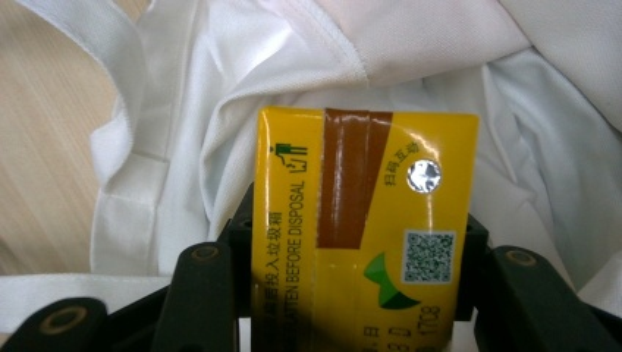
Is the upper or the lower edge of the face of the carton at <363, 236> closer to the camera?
upper

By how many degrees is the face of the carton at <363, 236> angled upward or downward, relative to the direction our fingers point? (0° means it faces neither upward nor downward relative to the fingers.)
10° up

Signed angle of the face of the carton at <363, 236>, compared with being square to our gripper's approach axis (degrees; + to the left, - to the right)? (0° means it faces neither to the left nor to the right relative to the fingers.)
2

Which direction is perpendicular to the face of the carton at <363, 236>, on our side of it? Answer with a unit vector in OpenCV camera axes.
x=-0.02, y=0.12, z=-0.99

